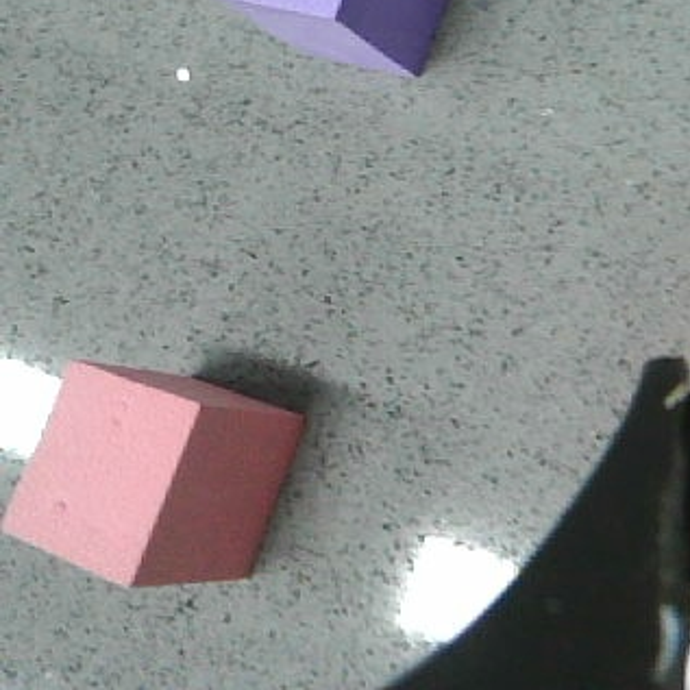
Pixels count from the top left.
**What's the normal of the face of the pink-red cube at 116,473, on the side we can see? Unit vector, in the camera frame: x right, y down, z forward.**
(-0.59, -0.15, -0.79)

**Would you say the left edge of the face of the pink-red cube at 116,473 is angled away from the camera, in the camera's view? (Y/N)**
Y

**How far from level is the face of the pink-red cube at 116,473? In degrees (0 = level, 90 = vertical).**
2°

